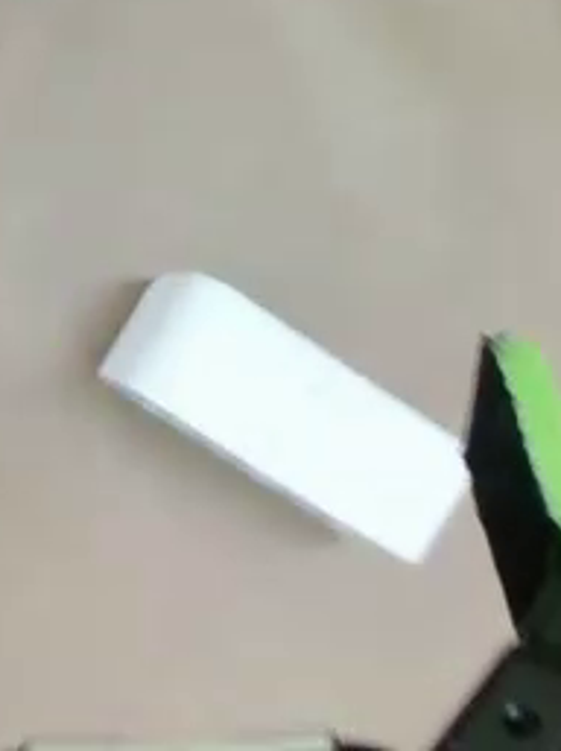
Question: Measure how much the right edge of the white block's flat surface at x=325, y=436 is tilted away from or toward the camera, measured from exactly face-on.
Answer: away by 25°

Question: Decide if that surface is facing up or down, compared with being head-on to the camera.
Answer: down

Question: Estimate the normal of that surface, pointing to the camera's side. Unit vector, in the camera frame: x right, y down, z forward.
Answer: (0.38, 0.08, -0.92)

